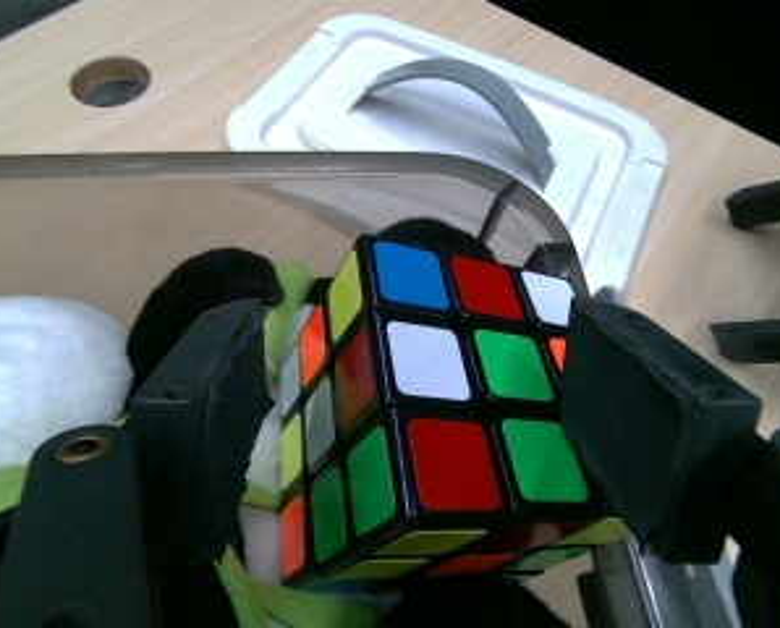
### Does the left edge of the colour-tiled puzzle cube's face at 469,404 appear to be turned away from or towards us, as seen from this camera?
Towards.

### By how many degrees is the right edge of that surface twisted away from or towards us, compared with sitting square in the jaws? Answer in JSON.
{"direction": "away", "degrees": 19}

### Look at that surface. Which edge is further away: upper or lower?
Upper.

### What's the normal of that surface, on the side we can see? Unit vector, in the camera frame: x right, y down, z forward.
x=0.36, y=-0.61, z=-0.70

